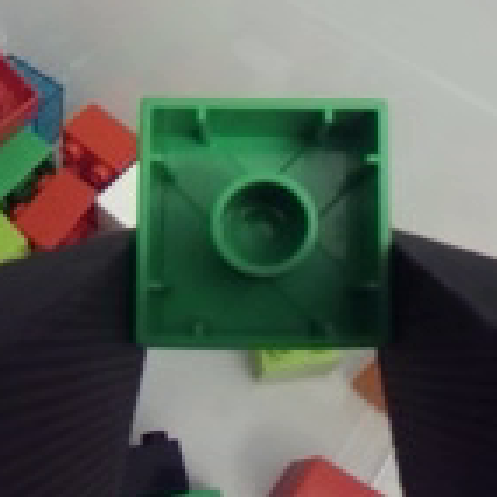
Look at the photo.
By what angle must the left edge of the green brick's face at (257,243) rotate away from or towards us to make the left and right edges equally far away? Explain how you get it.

Normal (right, down, forward): (-0.01, -0.25, -0.97)
Result: 0 deg

